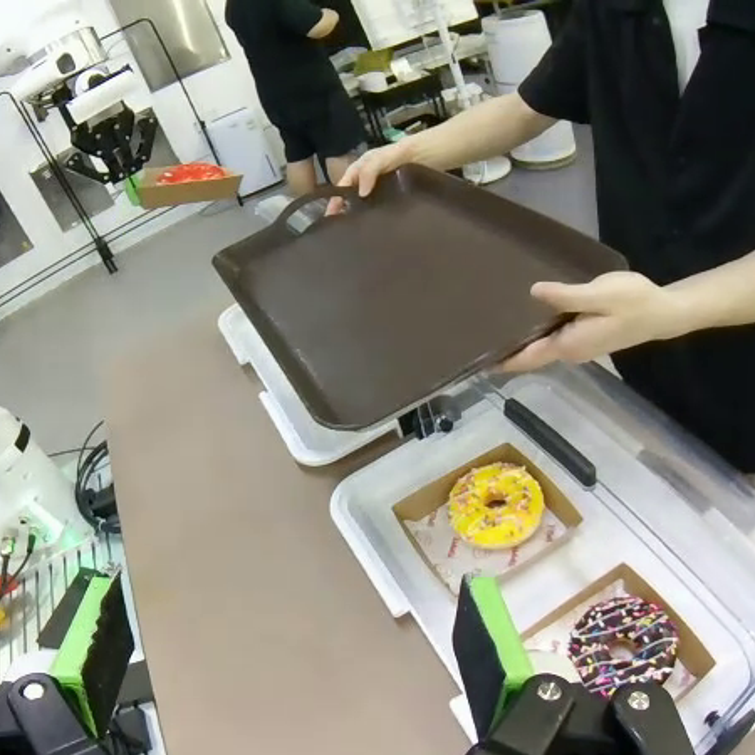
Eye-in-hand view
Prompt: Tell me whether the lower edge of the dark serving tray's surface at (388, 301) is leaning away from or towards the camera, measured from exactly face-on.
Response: towards the camera

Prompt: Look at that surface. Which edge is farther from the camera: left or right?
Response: the left edge

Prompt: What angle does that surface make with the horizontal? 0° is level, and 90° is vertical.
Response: 2°

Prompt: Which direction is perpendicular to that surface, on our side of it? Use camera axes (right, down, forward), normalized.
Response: x=-0.30, y=-0.69, z=-0.66

